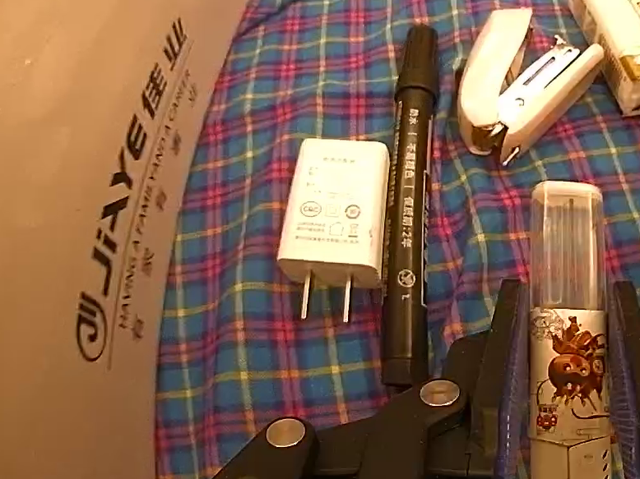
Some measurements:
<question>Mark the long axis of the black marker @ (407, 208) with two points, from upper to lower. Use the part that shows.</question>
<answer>(424, 24) and (404, 392)</answer>
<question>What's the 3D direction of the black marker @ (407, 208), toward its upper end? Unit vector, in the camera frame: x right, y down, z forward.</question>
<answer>[0.12, -0.92, 0.37]</answer>
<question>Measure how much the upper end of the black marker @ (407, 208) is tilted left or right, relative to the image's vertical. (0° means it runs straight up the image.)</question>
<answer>right by 3 degrees</answer>
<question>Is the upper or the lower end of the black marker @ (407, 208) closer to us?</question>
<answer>lower</answer>
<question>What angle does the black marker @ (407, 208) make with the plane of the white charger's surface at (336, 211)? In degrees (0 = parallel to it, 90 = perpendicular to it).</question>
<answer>1 degree</answer>
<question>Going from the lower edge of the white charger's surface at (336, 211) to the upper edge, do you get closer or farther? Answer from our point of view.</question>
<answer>farther</answer>
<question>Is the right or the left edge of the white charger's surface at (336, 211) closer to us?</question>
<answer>right</answer>
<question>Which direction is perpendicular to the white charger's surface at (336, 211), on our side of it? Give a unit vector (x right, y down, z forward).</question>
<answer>[-0.17, -0.40, -0.90]</answer>
